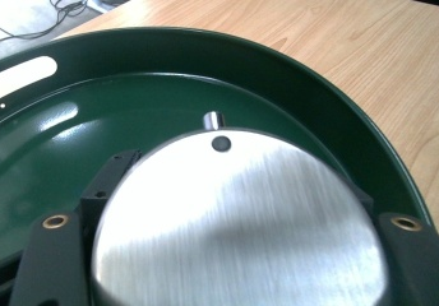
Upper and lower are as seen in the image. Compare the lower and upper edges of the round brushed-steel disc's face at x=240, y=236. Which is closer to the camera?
The lower edge

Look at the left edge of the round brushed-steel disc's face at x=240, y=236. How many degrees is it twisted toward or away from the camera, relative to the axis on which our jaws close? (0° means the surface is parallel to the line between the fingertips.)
3° away from the camera

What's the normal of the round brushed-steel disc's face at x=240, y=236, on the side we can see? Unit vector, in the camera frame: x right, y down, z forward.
x=0.04, y=-0.56, z=-0.83

